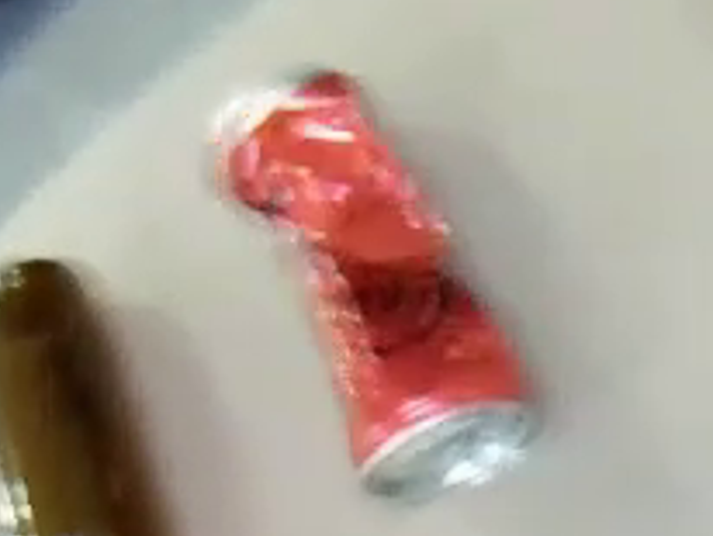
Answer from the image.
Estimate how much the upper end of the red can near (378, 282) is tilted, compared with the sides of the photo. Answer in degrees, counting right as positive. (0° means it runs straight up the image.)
-26
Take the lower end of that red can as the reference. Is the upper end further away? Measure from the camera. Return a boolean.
true
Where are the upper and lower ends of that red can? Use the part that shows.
(281, 76) and (480, 486)
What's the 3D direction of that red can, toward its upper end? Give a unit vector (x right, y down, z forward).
(-0.39, -0.79, 0.48)
